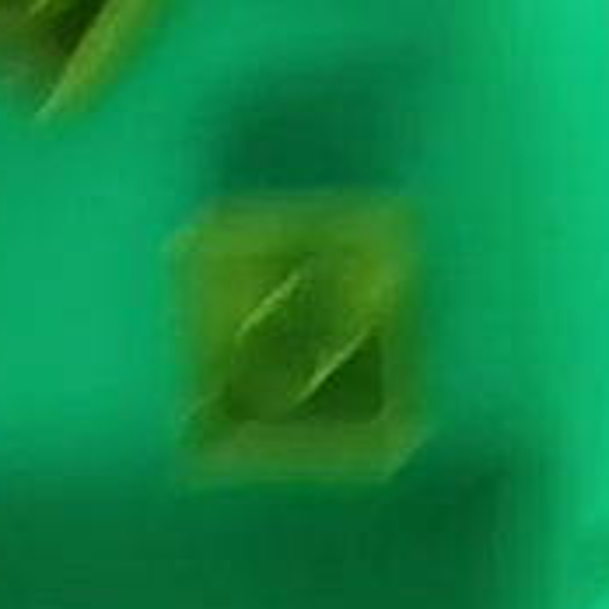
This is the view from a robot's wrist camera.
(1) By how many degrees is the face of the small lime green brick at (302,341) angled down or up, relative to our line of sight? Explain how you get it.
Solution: Normal (right, down, forward): x=-0.12, y=-0.02, z=-0.99
Result: 0 degrees.
